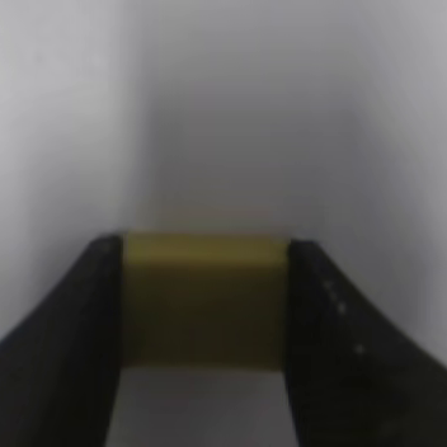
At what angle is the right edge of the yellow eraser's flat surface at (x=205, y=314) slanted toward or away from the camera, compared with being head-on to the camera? Away from the camera by 3 degrees.
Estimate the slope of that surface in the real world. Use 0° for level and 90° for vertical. 7 degrees.
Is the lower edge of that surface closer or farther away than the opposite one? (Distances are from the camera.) Farther away.
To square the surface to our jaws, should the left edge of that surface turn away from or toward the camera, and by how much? Turn it away from the camera by 2 degrees.
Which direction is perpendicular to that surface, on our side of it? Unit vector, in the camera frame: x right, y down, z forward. (0.08, 0.21, -0.97)
